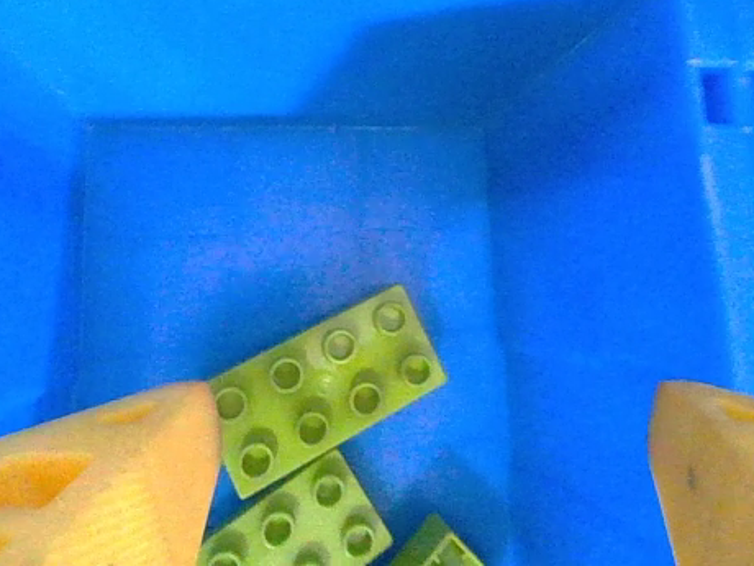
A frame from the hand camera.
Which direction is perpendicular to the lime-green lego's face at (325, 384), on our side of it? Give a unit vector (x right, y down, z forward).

(0.15, -0.06, -0.99)

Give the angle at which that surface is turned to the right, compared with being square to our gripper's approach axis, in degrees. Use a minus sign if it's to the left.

17

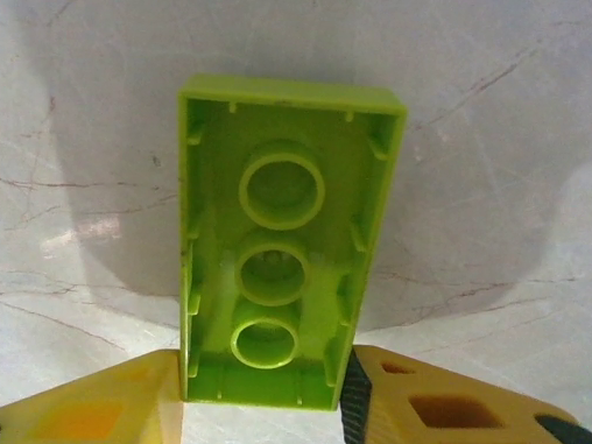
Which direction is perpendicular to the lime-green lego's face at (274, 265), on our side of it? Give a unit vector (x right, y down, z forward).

(0.03, 0.49, -0.87)

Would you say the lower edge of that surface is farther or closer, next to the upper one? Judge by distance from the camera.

Farther

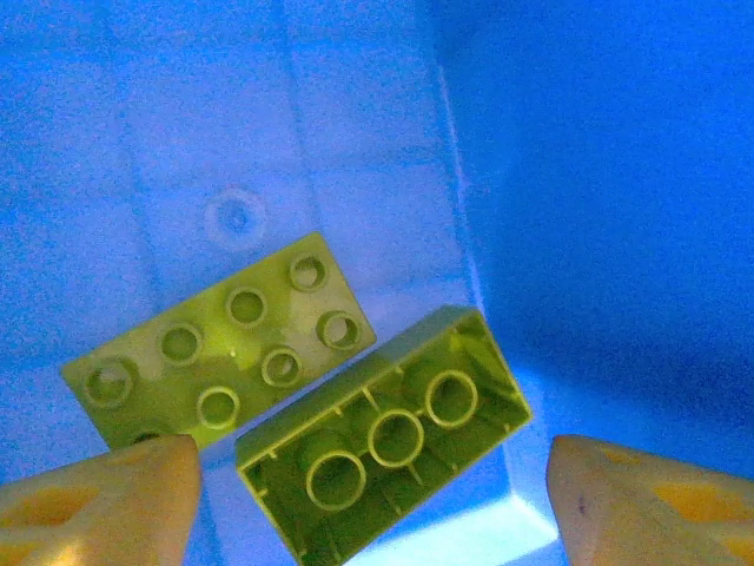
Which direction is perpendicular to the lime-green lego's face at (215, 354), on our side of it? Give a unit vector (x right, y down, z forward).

(0.36, -0.01, -0.93)

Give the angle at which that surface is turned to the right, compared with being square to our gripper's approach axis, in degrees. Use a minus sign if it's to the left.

23

